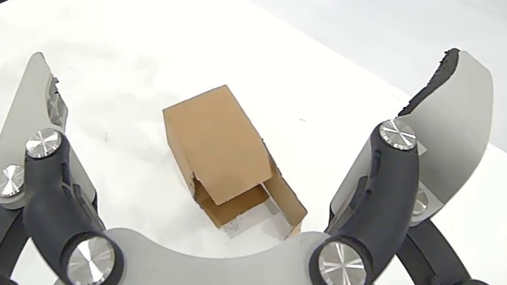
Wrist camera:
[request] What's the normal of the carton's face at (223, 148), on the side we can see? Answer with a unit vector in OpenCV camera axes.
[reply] [0.08, -0.44, -0.89]
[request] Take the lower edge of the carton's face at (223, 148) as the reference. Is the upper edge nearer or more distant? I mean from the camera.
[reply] more distant
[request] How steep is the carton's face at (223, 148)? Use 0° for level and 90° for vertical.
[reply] 4°
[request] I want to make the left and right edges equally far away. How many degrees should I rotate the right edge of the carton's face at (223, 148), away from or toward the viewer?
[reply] turn it 1° toward the viewer
